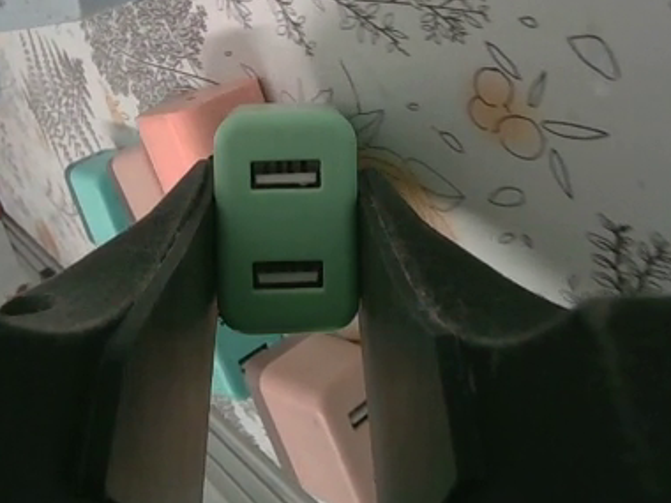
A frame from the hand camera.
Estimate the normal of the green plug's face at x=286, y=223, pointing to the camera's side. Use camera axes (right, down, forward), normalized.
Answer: [0.09, 0.22, -0.97]
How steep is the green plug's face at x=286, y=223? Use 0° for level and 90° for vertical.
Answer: 62°
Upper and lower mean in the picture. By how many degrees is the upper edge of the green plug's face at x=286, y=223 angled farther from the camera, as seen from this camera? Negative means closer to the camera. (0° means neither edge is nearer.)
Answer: -10
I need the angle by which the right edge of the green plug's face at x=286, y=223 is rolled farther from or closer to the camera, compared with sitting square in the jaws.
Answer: farther by 3°
